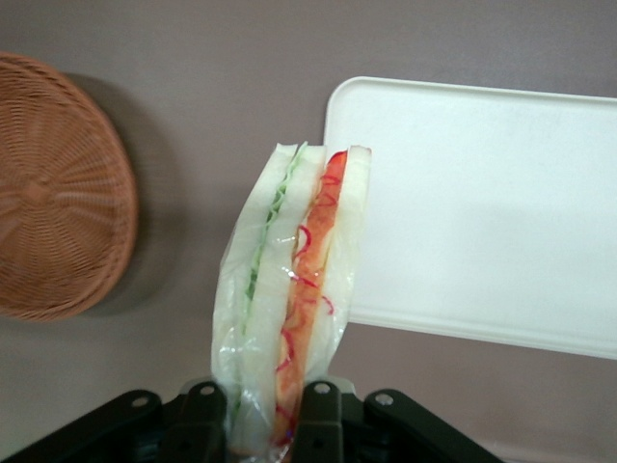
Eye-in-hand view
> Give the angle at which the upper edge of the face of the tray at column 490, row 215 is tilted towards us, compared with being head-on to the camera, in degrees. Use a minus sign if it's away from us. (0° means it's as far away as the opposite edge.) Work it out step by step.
Normal (right, down, forward): x=-0.13, y=0.21, z=-0.97
Result: 11
